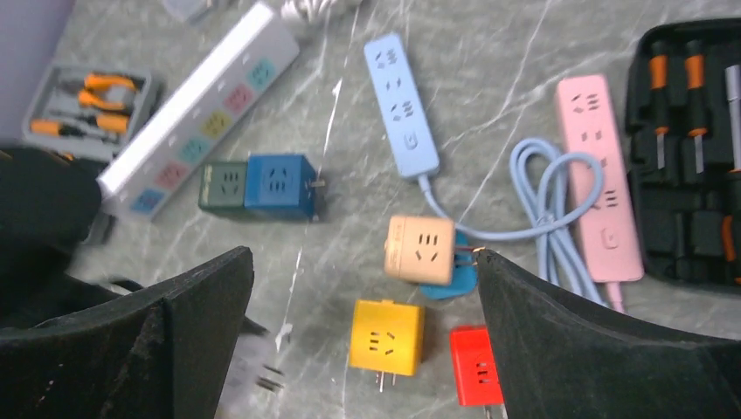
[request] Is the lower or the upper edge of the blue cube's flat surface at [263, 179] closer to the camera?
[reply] lower
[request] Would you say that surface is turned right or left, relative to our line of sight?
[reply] left
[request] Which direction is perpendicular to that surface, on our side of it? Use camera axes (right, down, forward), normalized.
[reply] [-0.13, -0.24, -0.96]
